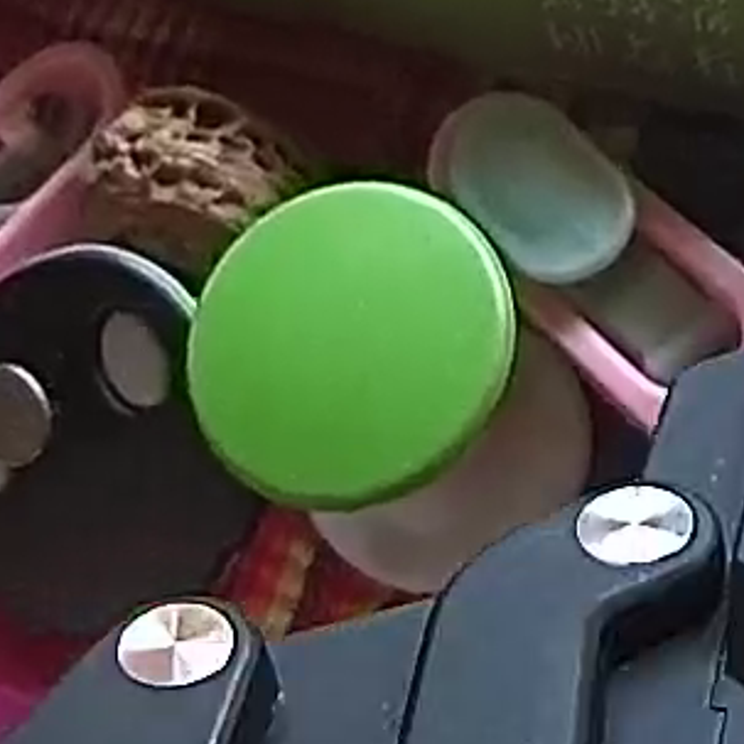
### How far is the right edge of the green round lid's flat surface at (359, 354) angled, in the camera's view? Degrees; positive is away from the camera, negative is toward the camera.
-23

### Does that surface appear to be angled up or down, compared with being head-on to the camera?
up

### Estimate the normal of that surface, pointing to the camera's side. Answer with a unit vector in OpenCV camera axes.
(-0.35, -0.39, -0.85)

